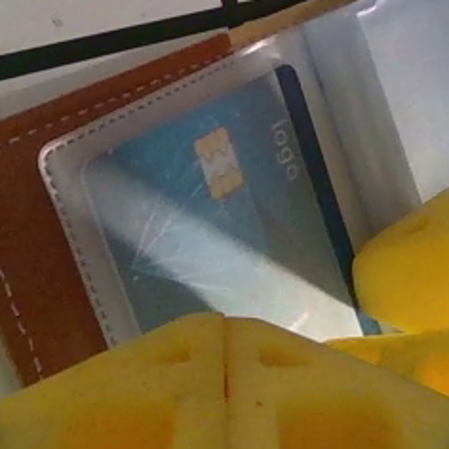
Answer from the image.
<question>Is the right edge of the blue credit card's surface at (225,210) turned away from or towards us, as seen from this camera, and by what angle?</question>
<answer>Away by 35 deg</answer>
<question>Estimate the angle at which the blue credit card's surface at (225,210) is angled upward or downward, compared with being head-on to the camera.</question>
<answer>0 deg</answer>
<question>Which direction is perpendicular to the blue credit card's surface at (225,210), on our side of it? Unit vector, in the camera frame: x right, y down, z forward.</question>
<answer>[0.58, 0.01, -0.82]</answer>
